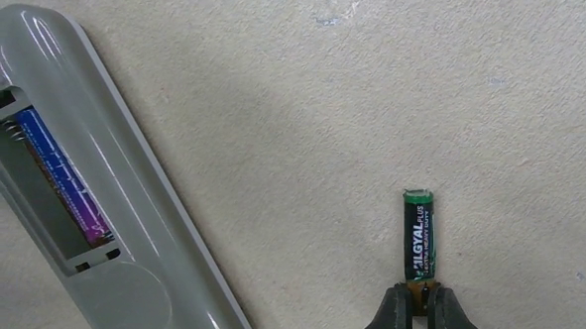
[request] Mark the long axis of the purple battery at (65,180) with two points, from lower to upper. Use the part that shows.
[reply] (104,242) and (21,110)
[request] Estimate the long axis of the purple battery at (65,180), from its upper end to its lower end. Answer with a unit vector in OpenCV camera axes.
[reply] x=0.42, y=0.91, z=0.00
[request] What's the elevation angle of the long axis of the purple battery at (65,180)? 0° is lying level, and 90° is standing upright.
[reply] 0 degrees
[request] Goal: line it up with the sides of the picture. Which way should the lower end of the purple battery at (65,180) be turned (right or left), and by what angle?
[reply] turn it 32 degrees left
